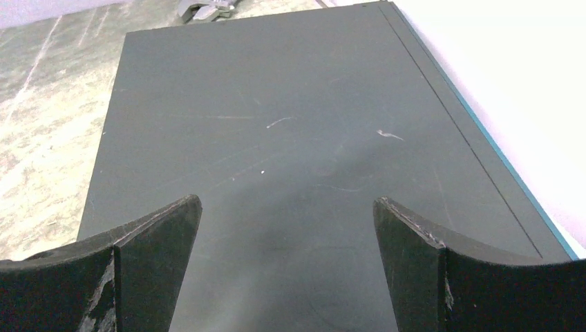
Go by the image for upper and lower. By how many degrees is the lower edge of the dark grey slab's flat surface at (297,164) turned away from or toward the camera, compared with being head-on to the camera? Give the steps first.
Normal (right, down, forward): [-0.03, -0.57, -0.82]
Result: 35° toward the camera.
